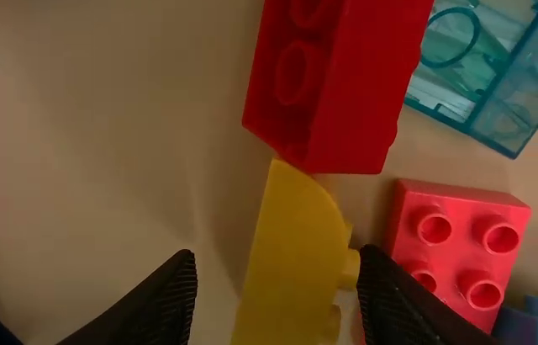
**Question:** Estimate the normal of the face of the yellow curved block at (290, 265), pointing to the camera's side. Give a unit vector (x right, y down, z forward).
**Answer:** x=-0.28, y=0.29, z=-0.91

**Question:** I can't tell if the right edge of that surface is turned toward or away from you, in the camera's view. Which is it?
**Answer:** Toward.

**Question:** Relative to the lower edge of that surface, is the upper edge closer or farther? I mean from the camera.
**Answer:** Closer.

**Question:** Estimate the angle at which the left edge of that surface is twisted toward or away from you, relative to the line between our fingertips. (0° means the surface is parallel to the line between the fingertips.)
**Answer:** 15 deg away.

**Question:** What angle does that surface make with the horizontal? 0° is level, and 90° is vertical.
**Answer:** 8 deg.

